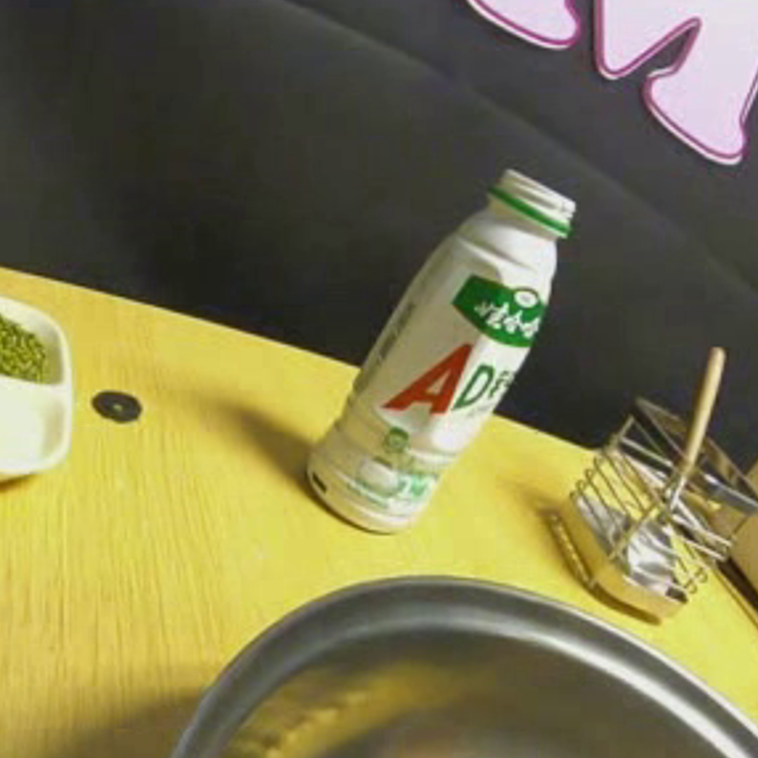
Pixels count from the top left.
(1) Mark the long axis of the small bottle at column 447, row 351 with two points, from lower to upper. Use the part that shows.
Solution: column 345, row 519 and column 536, row 181
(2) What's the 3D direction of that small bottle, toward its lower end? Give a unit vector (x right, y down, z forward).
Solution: (-0.45, 0.86, 0.22)
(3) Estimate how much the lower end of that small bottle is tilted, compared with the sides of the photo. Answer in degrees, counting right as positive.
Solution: -30
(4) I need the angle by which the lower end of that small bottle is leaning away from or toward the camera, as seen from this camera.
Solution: away by 9°
